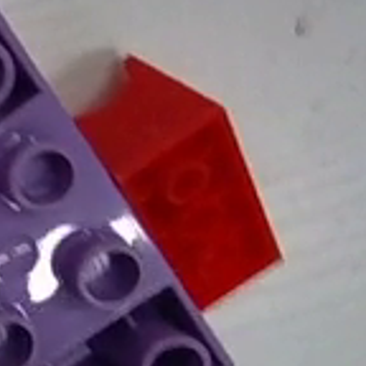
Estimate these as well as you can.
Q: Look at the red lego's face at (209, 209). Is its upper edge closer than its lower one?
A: Yes
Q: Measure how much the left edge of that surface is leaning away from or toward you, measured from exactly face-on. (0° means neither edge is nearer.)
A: 46° toward me
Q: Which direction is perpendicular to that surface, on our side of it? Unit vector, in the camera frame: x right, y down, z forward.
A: (0.67, 0.28, -0.68)
